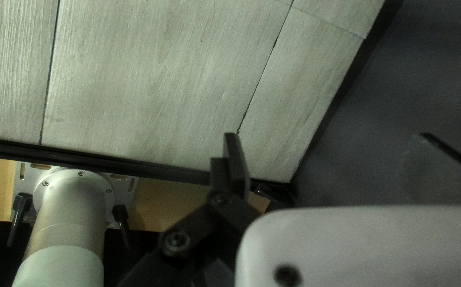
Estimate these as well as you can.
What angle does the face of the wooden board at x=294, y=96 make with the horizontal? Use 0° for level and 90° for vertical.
0°
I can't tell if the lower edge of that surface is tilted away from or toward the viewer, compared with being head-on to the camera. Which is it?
Away from the viewer
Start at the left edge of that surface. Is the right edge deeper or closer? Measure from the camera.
Deeper
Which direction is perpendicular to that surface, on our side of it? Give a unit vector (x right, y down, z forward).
x=0.33, y=0.47, z=-0.82
